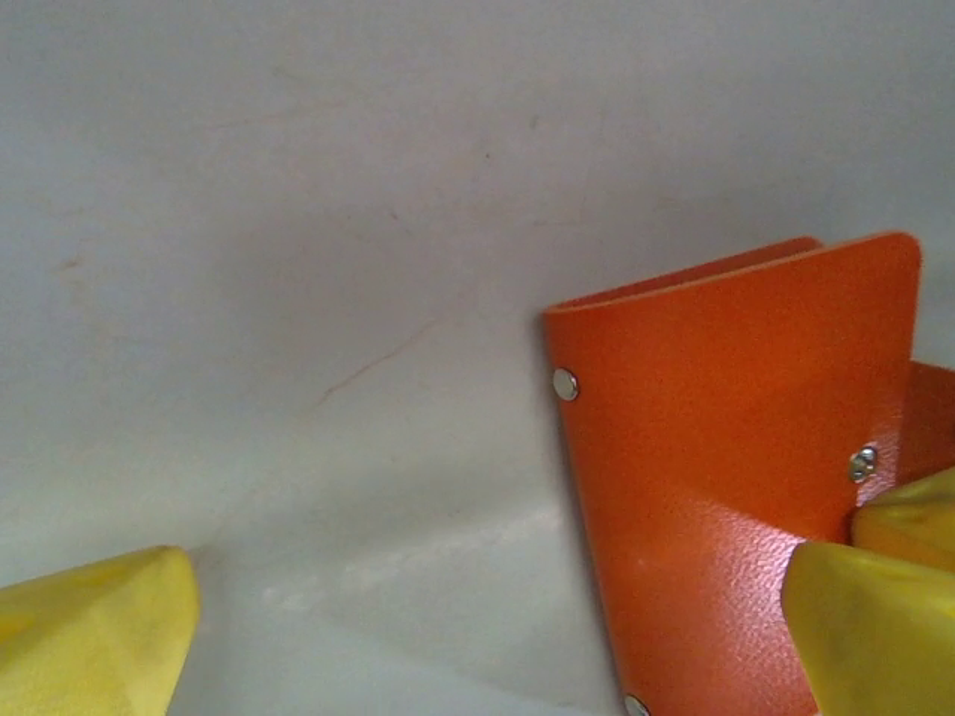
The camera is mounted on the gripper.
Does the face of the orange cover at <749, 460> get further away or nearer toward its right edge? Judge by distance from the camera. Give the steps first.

Normal (right, down, forward): (0.24, 0.18, -0.95)
Result: further away

